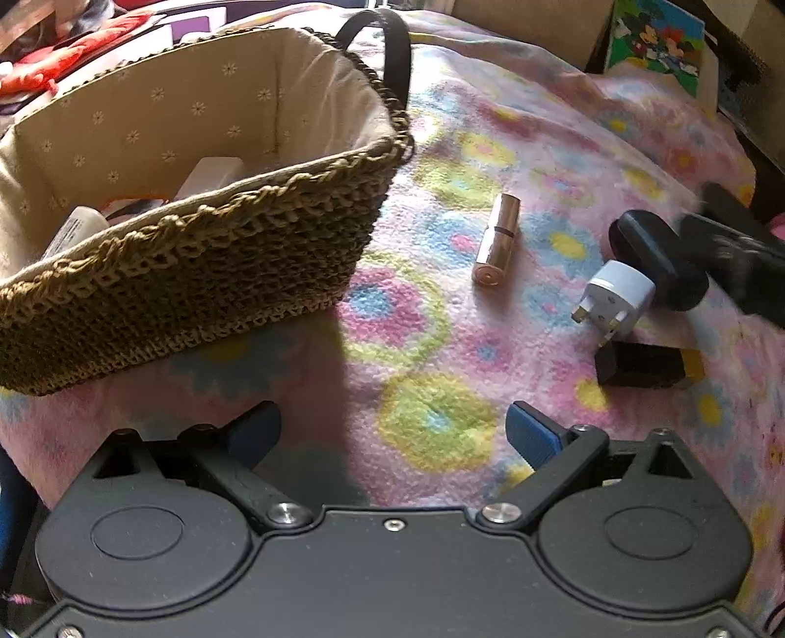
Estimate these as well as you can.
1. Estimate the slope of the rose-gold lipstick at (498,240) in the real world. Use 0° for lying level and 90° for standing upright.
4°
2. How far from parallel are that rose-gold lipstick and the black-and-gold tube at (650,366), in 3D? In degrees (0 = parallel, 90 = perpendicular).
76°
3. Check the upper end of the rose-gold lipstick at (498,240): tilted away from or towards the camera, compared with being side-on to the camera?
away
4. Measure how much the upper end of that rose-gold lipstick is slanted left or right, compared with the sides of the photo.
14° right
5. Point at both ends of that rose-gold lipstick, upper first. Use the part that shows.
(509,194) and (486,287)
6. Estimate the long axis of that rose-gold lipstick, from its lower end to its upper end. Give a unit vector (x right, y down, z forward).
[0.35, -0.83, 0.44]
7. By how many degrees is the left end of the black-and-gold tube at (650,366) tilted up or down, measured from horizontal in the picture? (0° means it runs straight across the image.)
6° up
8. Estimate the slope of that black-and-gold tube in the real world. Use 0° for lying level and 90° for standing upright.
2°
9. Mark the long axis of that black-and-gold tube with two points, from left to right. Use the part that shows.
(594,361) and (705,372)
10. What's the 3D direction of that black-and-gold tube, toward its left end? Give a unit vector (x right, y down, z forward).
[-0.99, -0.13, -0.01]
